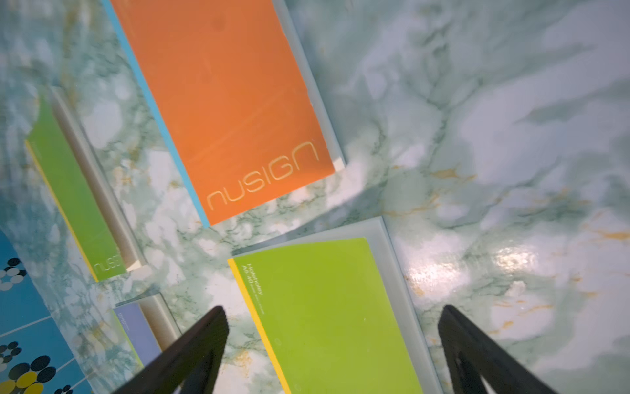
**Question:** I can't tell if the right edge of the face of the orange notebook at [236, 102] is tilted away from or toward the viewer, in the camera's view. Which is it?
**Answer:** Toward the viewer.

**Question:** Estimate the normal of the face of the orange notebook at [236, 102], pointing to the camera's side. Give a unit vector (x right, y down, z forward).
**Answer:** [-0.41, 0.28, -0.87]

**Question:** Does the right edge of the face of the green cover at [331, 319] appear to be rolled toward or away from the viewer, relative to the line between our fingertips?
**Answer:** Toward the viewer.

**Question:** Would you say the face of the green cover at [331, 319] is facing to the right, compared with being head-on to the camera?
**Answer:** Nope.

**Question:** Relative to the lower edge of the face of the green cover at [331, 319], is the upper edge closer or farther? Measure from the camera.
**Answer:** Closer.

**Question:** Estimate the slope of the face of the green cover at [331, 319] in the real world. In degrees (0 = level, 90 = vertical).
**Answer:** 0 degrees.

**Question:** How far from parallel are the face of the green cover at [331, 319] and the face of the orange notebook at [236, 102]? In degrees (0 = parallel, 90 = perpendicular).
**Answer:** 1 degree.

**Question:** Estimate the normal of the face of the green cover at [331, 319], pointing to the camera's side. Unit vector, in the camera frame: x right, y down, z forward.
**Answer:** [-0.40, 0.26, -0.88]

